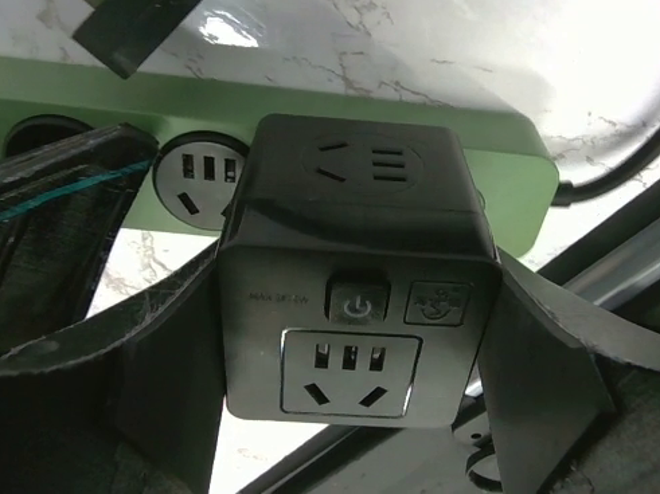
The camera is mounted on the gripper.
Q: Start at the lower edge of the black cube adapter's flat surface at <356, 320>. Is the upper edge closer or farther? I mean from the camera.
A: closer
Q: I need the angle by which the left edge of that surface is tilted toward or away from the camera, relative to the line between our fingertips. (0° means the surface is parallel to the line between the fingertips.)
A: 1 degree toward
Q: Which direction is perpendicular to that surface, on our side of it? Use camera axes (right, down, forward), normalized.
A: (-0.03, 0.61, -0.80)
